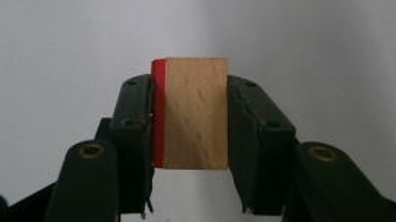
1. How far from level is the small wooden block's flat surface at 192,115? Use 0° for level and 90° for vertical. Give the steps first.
Normal (right, down, forward): [0.10, -0.07, -0.99]
Up: [0.06, -0.12, -0.99]
Result: 4 deg
